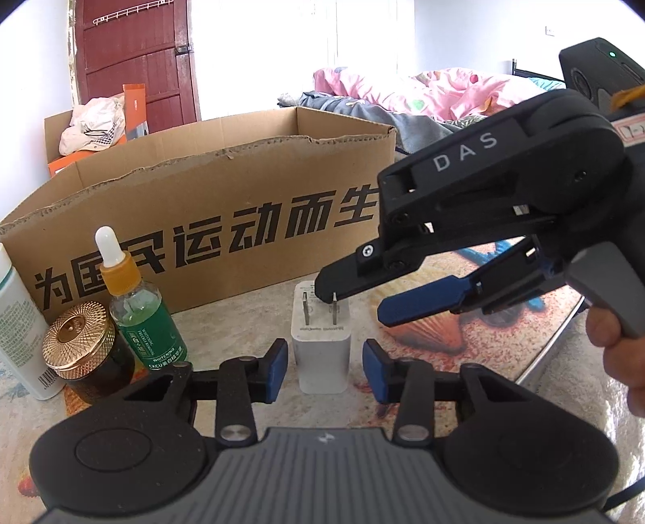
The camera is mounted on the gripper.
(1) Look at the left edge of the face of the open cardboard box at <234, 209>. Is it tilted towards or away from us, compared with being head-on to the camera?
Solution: towards
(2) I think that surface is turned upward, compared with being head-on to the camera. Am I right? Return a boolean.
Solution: false
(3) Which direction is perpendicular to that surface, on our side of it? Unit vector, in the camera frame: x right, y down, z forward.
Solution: x=0.39, y=0.52, z=-0.76
